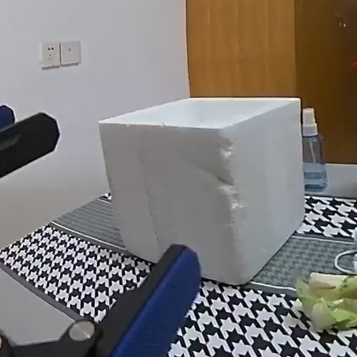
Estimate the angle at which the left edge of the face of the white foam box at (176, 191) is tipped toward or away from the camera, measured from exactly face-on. 40° away
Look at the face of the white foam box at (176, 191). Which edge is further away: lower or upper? Lower
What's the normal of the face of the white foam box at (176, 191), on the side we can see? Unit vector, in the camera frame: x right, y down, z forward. [-0.61, 0.32, -0.73]
